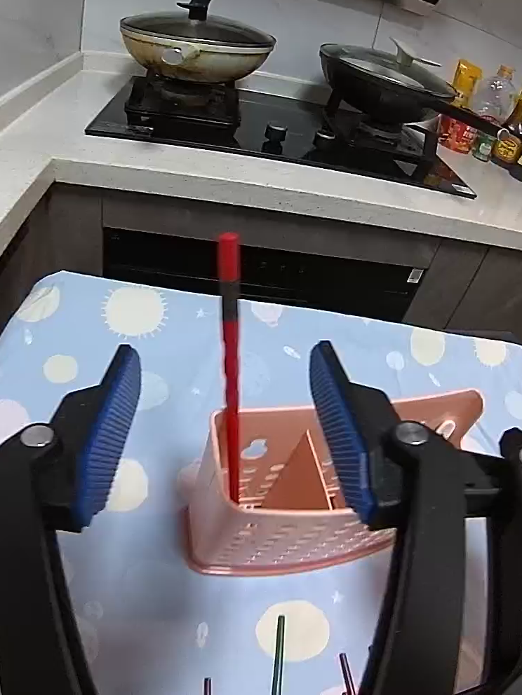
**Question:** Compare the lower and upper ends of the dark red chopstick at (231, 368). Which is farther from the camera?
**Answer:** Lower.

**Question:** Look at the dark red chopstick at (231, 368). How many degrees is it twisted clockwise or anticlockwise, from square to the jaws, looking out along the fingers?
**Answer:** Anticlockwise by 2°.

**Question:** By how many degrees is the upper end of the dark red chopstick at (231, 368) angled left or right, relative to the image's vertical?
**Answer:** Left by 1°.

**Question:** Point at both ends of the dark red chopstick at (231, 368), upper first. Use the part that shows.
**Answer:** (228, 232) and (233, 503)

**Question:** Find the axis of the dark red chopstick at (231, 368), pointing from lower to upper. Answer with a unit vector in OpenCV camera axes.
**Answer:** [0.01, -0.86, -0.51]

